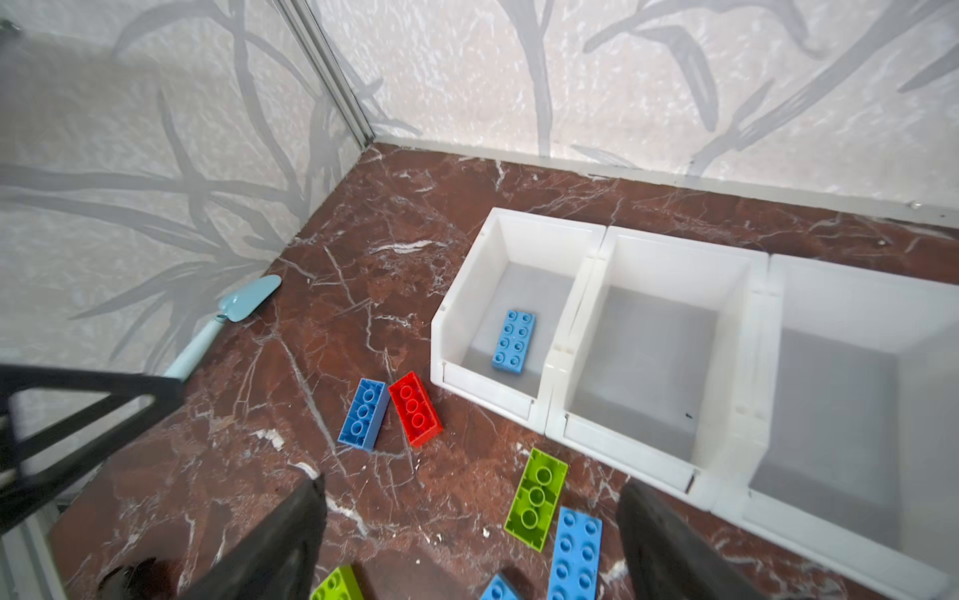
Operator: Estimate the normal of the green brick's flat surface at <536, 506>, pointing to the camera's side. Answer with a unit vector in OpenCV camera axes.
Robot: [-0.22, -0.51, -0.83]
